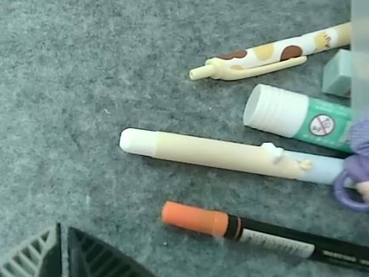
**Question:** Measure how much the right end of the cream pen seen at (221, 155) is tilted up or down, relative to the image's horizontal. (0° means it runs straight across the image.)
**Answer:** down by 9 degrees

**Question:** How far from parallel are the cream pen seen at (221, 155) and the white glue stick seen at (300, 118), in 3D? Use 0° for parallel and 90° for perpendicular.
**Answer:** 10 degrees

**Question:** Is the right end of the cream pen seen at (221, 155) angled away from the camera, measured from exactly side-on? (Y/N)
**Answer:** Y

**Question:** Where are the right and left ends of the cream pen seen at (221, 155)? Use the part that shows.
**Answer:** (341, 173) and (120, 139)

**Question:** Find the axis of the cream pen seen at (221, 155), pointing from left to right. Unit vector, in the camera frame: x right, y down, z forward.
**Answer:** (0.97, 0.16, 0.16)

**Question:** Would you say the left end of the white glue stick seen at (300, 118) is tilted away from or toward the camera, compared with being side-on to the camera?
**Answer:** toward

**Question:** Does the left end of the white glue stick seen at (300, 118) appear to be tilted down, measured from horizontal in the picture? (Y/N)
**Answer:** N

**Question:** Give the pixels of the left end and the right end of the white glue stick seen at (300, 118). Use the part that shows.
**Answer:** (247, 102) and (358, 136)

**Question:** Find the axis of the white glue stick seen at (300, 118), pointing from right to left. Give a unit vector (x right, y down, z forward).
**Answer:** (-0.95, -0.32, -0.07)

